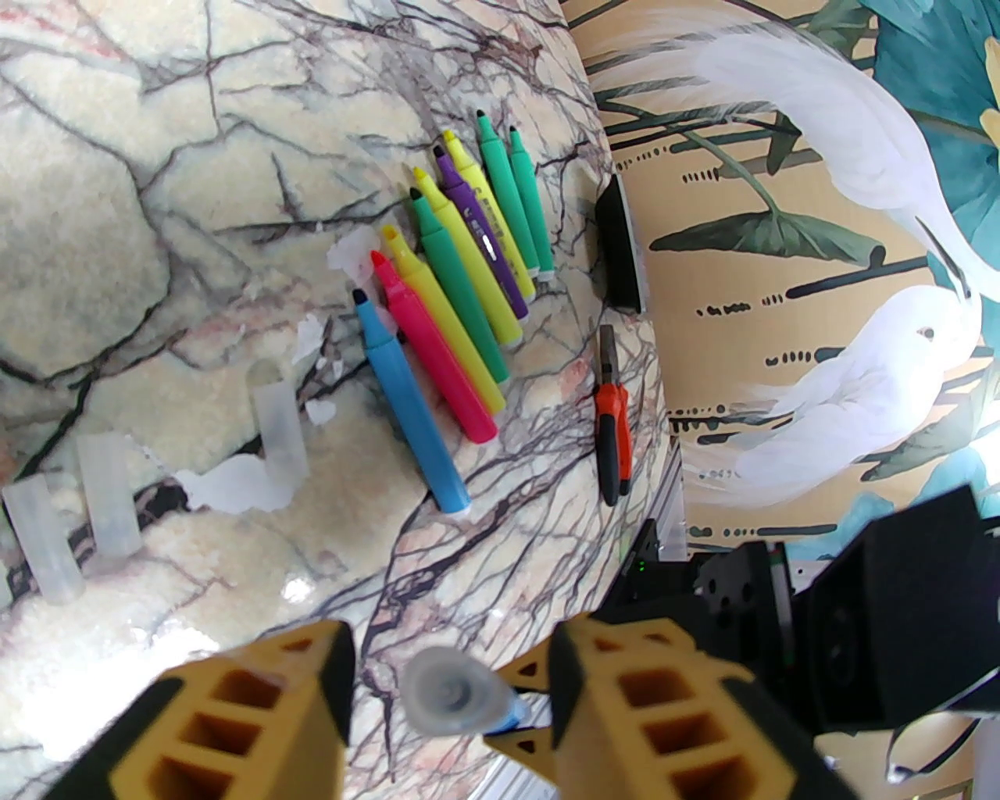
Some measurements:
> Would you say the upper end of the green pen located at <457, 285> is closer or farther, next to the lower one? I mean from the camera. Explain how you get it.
Ends: upper <410, 188>; lower <503, 382>
Axis, lower to upper (right, down, forward): x=-0.39, y=-0.82, z=-0.43
Result: closer
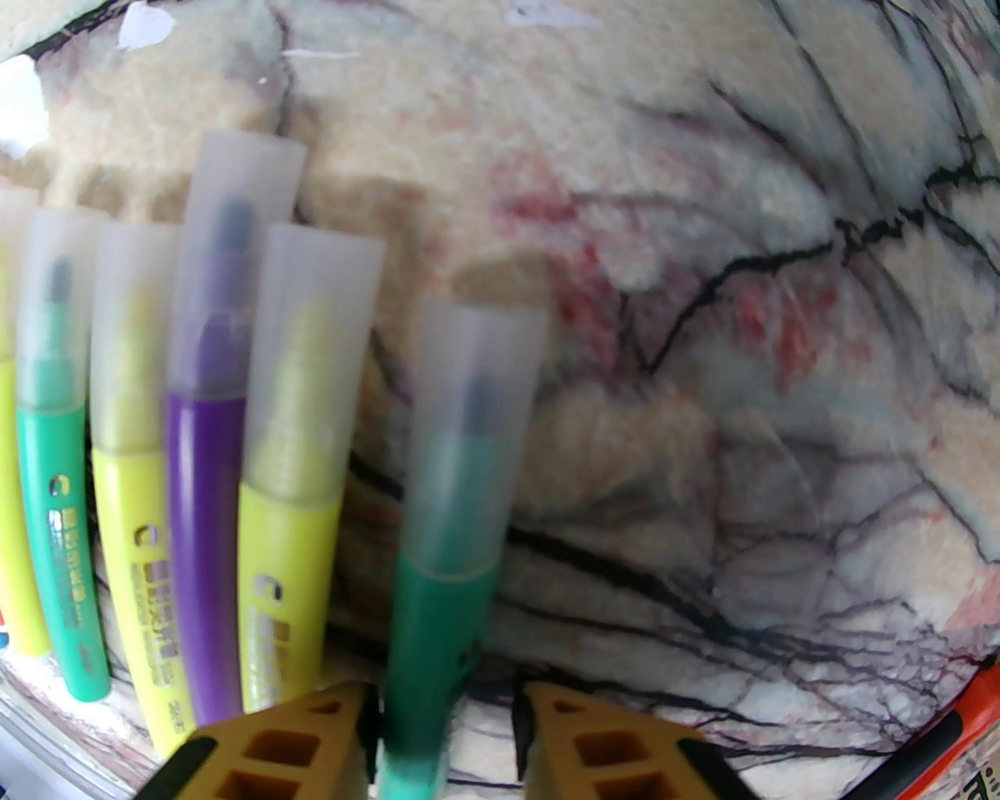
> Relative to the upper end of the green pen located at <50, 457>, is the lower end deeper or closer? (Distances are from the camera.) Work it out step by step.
Ends: lower <93, 700>; upper <70, 209>
Axis, upper to lower (right, down, forward): x=-0.29, y=0.93, z=0.22
Result: deeper
